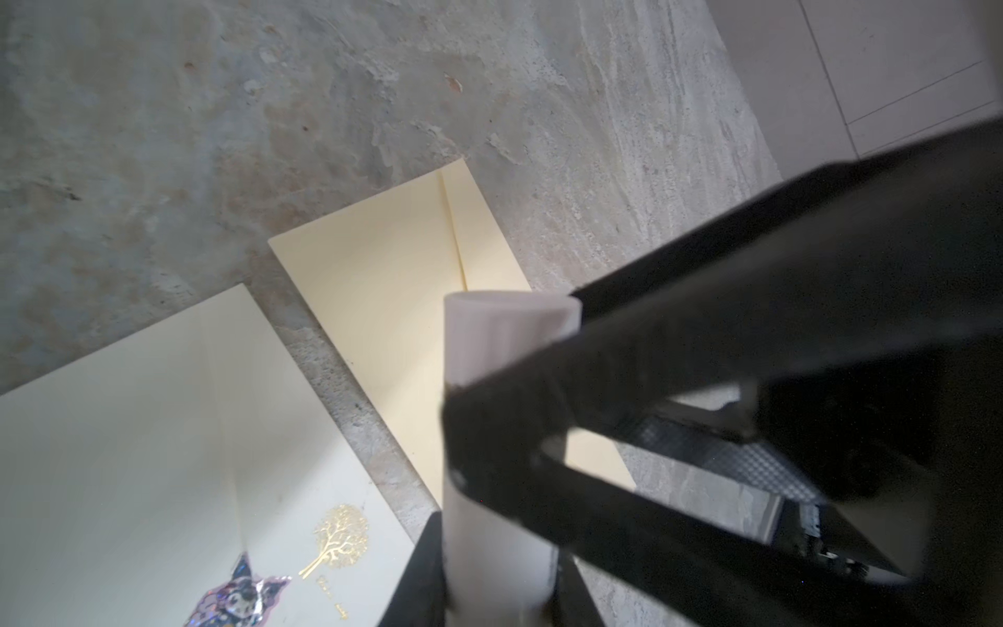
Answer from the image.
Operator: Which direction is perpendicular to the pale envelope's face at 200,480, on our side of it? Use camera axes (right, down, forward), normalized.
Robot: (0.51, -0.15, -0.85)
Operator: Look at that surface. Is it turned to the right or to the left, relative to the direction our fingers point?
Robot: Right
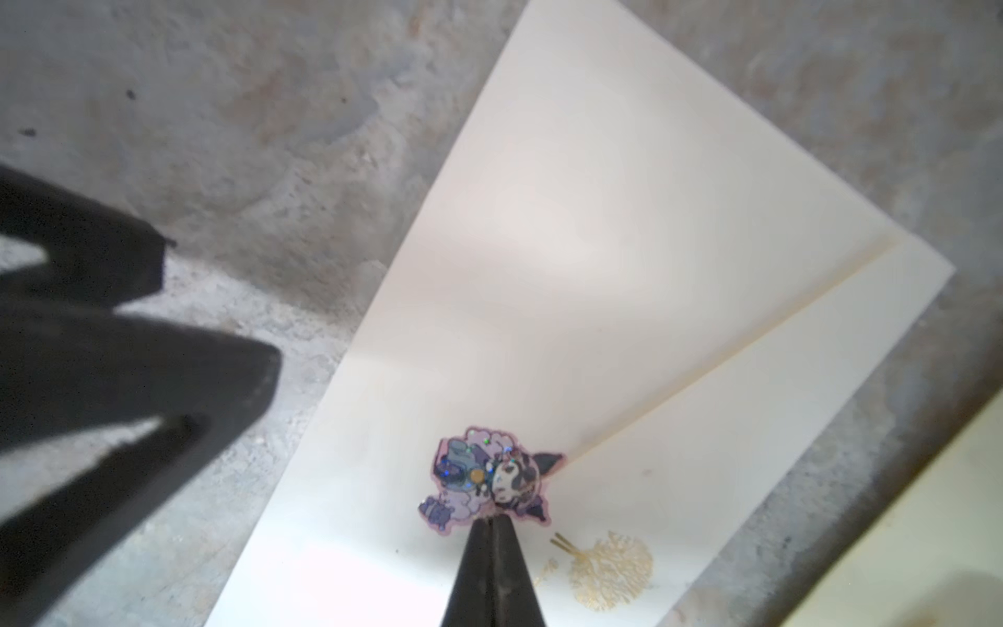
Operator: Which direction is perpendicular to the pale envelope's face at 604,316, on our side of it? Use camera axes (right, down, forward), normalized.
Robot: (0.02, 0.12, -0.99)
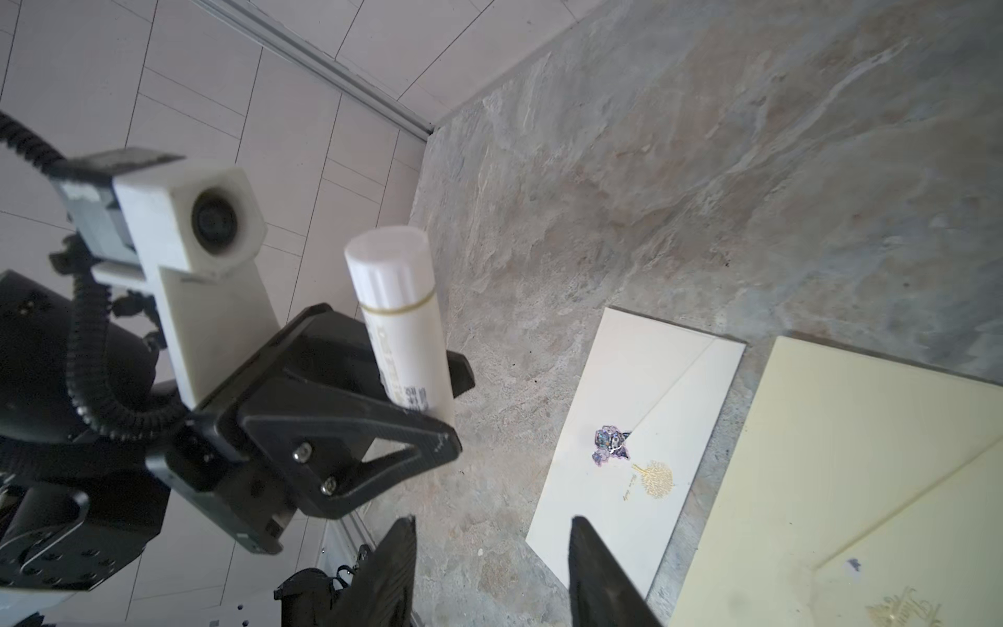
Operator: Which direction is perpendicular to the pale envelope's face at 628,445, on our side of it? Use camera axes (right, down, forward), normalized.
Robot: (-0.73, -0.22, -0.64)
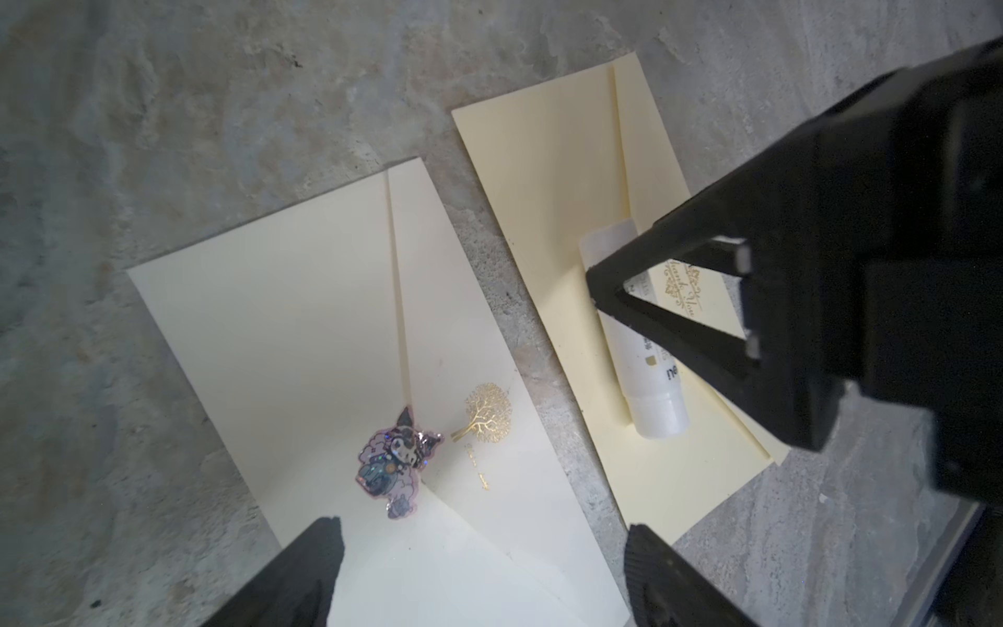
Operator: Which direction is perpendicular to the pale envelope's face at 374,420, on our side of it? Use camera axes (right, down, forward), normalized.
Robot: (0.32, -0.07, -0.94)
